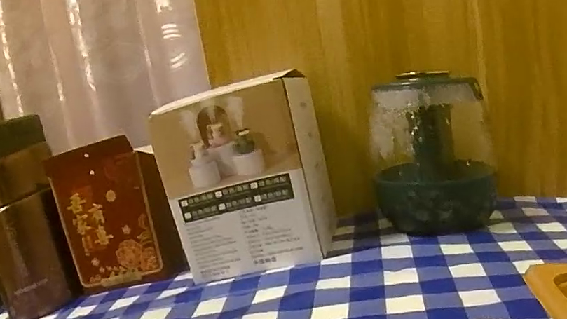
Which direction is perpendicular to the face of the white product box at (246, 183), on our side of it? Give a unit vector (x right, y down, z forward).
[-0.19, 0.16, -0.97]
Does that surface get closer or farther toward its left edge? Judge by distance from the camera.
Farther.
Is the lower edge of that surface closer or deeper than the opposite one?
Deeper.
